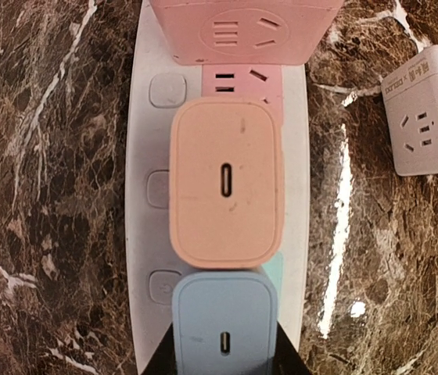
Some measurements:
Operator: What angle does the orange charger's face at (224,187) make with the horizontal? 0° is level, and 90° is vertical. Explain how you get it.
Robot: Normal (right, down, forward): (0.02, -0.04, -1.00)
Up: (-0.03, -0.01, -1.00)
Result: 4 degrees
